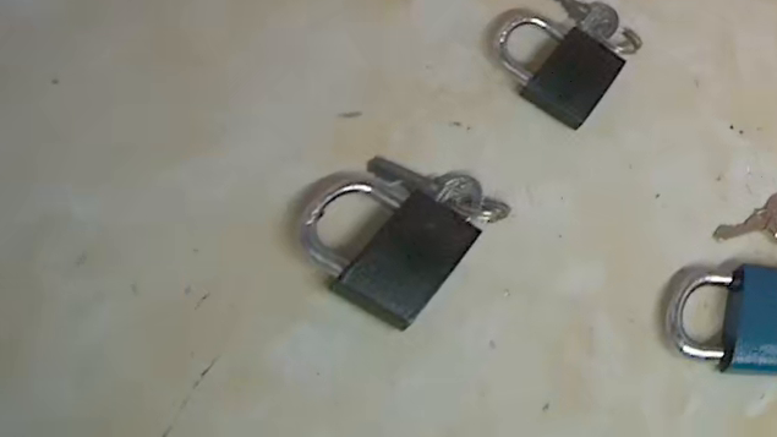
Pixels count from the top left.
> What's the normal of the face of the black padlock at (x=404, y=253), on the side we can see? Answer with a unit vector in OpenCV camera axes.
[0.23, -0.27, -0.94]
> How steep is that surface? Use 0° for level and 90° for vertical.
3 degrees
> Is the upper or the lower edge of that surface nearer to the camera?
The lower edge
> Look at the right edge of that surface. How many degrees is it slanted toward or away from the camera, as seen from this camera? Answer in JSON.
{"direction": "away", "degrees": 14}
